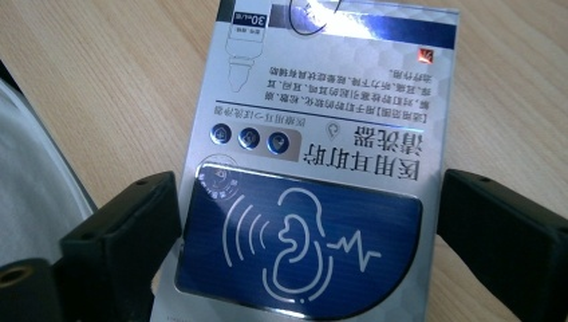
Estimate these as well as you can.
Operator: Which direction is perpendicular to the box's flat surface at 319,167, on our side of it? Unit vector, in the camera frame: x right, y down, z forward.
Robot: [-0.07, -0.12, -0.99]
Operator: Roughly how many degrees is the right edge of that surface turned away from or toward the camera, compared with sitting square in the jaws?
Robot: Toward by 5°
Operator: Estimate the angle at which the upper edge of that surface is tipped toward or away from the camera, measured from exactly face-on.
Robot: Away by 6°
